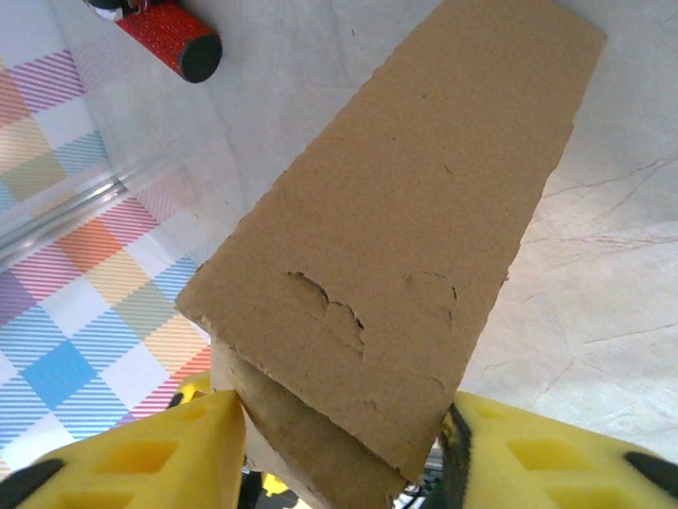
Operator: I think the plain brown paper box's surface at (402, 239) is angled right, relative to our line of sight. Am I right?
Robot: Yes.
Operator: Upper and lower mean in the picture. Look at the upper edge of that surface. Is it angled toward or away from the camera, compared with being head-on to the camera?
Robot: Away.
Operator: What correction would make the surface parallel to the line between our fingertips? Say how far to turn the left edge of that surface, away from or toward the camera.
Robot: Turn it away from the camera by 13 degrees.
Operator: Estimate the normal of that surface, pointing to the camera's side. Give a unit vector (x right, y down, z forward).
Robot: (0.22, -0.35, -0.91)
